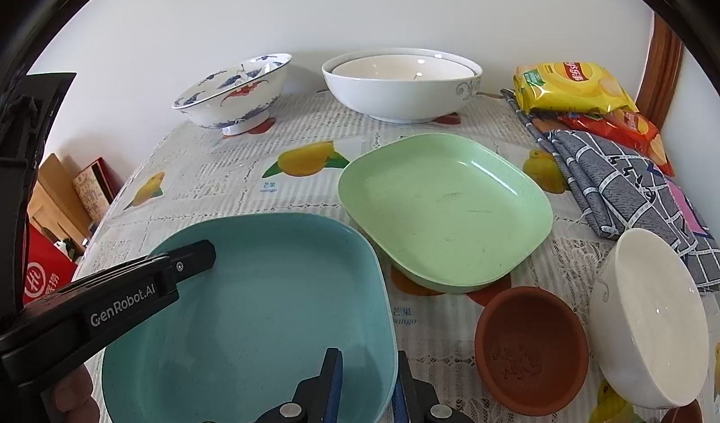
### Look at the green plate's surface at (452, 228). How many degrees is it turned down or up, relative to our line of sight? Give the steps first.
Normal (right, down, forward): [-0.10, -0.70, -0.70]
Result: 42 degrees up

